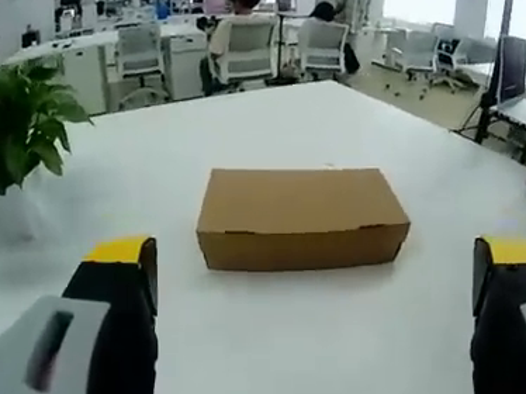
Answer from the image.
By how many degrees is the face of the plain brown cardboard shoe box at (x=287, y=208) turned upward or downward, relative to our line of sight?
49° up
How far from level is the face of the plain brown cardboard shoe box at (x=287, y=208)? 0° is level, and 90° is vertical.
0°
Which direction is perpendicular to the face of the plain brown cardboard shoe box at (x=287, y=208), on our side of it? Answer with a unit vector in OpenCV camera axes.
(-0.01, -0.78, -0.63)
